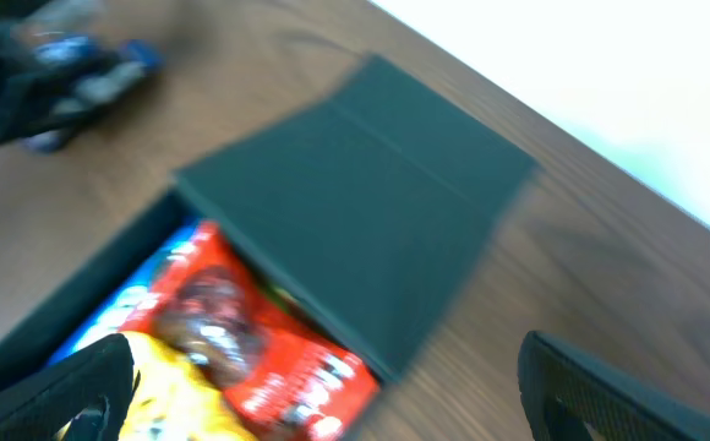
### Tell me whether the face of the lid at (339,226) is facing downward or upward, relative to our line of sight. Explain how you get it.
Normal (right, down, forward): [0.36, -0.61, -0.70]
Result: upward

